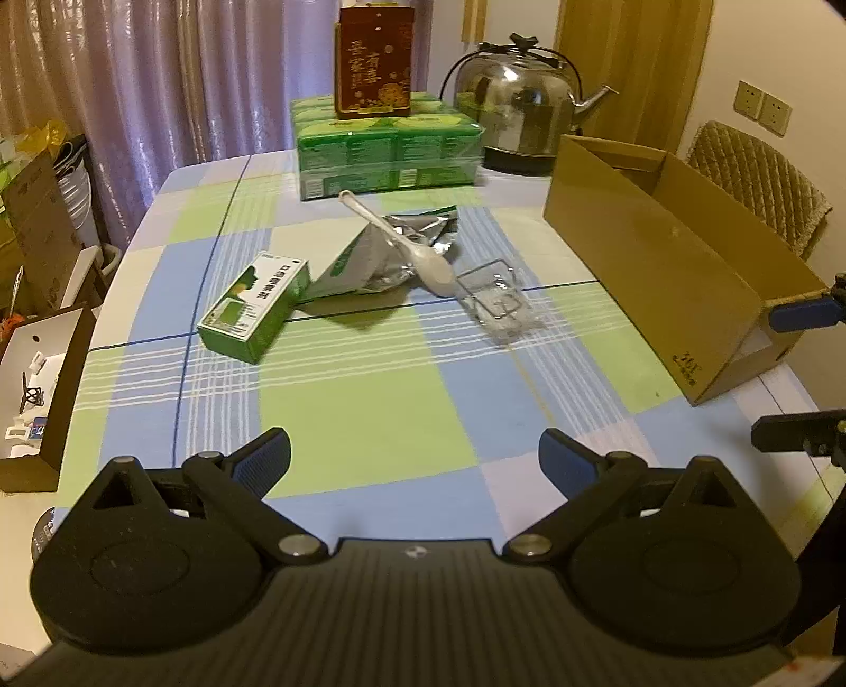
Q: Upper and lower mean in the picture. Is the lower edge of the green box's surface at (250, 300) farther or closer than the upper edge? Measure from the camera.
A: Closer
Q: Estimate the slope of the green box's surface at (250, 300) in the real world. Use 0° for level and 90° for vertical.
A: 1 degree
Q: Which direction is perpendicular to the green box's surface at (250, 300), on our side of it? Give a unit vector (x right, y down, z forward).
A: (0.09, -0.66, -0.75)
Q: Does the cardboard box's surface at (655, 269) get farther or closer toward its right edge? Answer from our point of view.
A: Closer
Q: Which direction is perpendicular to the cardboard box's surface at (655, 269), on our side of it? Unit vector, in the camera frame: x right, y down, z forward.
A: (-0.96, 0.17, -0.20)
